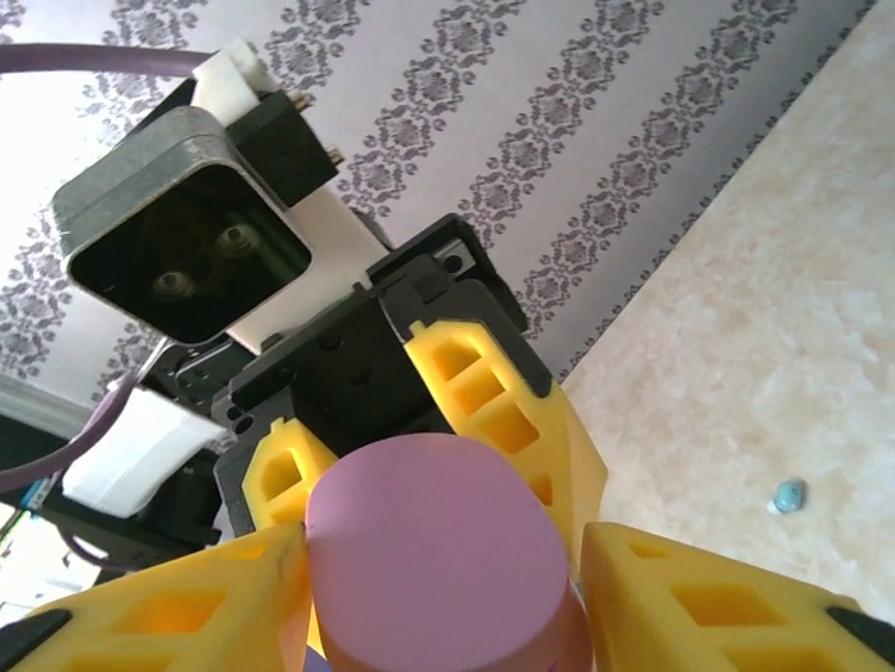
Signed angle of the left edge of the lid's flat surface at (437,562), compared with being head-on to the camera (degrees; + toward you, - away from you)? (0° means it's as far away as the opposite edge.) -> -4
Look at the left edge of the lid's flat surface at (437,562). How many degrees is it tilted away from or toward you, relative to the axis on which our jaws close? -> away by 2 deg
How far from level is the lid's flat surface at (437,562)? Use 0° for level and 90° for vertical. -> 52 deg
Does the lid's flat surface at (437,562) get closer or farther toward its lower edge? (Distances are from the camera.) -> closer
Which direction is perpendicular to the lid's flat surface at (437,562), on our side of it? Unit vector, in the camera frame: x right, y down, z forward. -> x=-0.04, y=-0.82, z=-0.57
